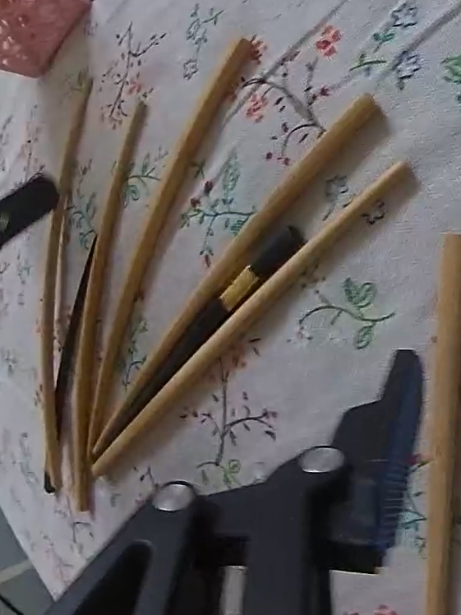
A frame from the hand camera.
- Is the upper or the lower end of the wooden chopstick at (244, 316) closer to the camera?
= Upper.
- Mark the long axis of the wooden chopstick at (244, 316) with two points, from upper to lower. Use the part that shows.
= (407, 163) and (97, 477)
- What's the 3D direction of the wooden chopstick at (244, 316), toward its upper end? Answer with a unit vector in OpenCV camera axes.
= (0.58, -0.58, -0.58)
